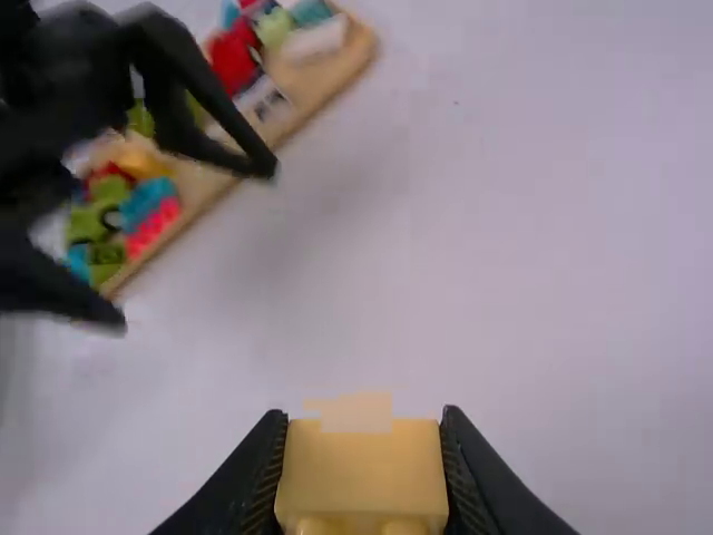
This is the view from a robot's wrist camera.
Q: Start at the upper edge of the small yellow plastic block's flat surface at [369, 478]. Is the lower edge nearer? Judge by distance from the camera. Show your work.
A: Normal (right, down, forward): x=-0.10, y=-0.70, z=-0.70
Result: yes
